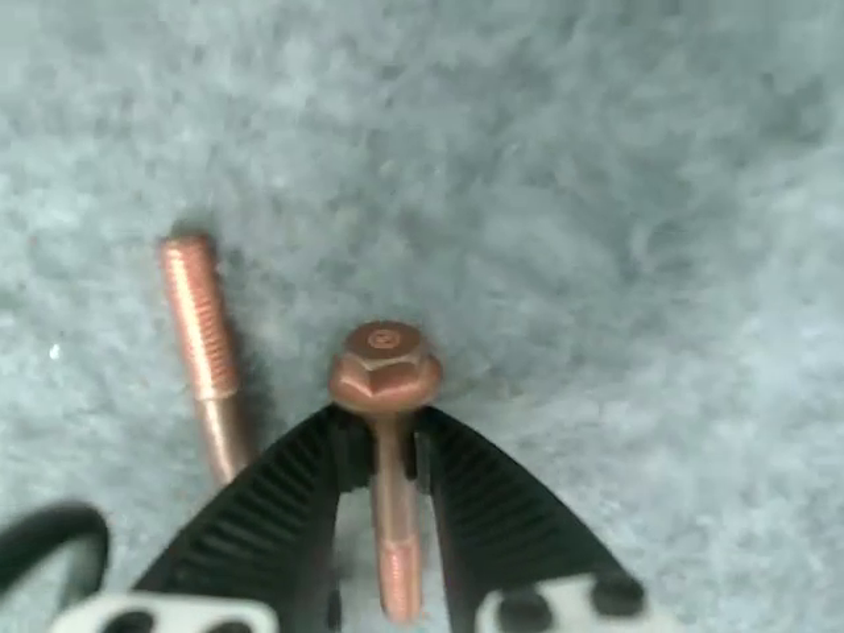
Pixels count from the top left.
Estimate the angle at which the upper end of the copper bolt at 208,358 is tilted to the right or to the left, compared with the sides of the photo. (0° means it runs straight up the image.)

to the left by 12°

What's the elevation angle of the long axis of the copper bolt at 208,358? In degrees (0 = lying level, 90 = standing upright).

1°

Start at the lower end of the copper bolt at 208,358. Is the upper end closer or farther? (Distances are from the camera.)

closer

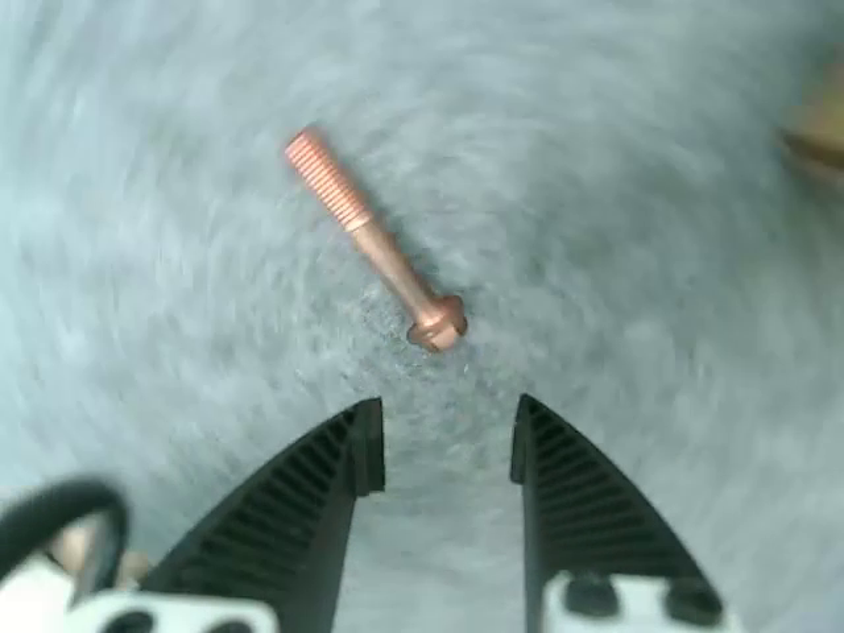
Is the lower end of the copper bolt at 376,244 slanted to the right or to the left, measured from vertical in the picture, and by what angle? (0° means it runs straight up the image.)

to the right by 38°

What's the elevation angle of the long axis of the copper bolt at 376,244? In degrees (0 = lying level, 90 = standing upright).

3°

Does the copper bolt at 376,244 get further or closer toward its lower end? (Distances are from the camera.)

further

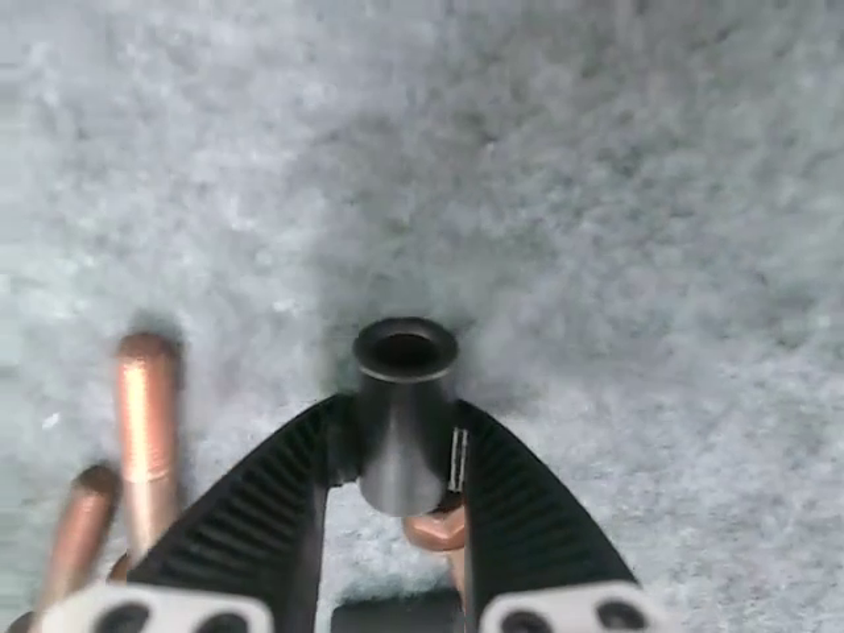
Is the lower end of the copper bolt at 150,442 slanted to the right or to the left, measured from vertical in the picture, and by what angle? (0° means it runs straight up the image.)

to the right by 3°

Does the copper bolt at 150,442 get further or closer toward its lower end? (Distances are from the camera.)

further

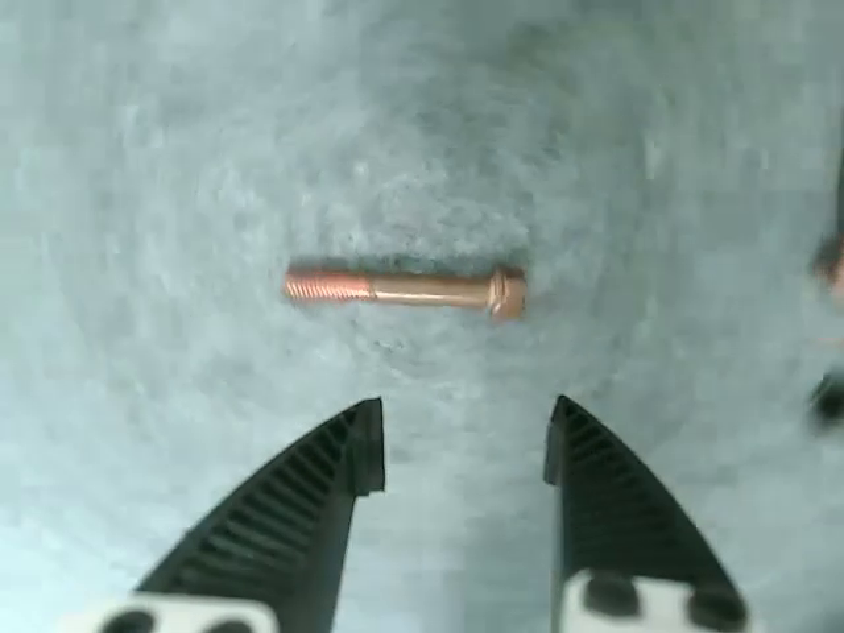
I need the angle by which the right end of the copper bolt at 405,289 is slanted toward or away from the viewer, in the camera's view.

away from the viewer by 1°

